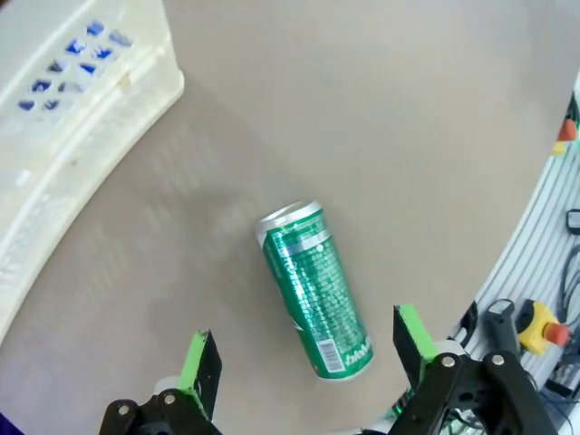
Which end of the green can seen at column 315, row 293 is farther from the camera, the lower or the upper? Lower
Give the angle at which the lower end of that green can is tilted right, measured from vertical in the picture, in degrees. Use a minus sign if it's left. 22
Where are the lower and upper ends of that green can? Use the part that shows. column 350, row 378 and column 281, row 208
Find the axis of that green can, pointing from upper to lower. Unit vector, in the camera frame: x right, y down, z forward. x=0.37, y=0.92, z=0.16
